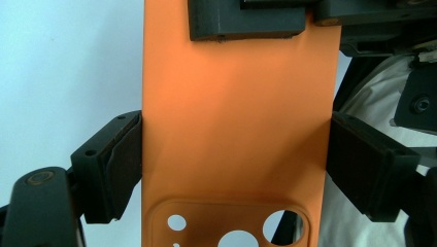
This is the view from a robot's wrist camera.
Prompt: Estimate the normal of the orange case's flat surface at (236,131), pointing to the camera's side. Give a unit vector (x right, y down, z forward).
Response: (-0.03, 0.11, -0.99)

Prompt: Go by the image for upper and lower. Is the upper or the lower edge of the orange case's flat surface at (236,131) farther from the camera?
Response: the lower edge

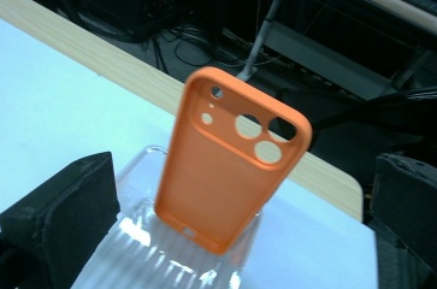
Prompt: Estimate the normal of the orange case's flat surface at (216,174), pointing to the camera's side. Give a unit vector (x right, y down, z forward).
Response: (-0.37, 0.53, -0.76)

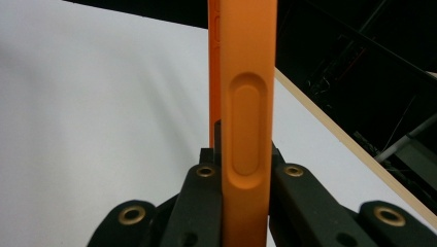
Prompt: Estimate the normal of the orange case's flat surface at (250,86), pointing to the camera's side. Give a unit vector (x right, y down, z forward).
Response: (-0.05, 0.29, -0.96)

